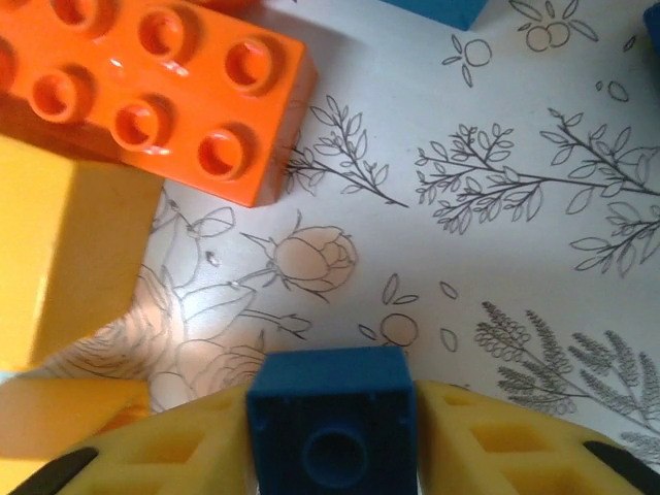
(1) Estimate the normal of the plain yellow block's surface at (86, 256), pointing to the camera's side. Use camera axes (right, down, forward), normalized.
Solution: [0.94, 0.33, -0.03]
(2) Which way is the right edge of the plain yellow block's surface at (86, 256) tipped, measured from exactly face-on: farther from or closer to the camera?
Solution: farther
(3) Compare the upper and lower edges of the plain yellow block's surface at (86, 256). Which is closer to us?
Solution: upper
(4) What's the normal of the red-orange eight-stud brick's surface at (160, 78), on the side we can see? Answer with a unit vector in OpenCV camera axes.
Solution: [-0.06, 0.12, -0.99]
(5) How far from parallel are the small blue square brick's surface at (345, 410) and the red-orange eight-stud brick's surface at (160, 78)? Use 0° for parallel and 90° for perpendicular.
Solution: 2 deg
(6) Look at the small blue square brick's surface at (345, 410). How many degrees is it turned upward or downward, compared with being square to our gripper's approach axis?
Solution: 18 deg up
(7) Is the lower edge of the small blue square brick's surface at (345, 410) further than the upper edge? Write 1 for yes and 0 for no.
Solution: 1
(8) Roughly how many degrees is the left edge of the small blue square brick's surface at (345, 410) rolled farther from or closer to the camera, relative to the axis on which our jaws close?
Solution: 1 deg farther
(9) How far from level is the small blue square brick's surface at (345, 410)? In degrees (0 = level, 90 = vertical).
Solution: 4 deg
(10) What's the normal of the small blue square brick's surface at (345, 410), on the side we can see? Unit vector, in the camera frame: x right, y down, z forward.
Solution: [-0.03, 0.12, -0.99]
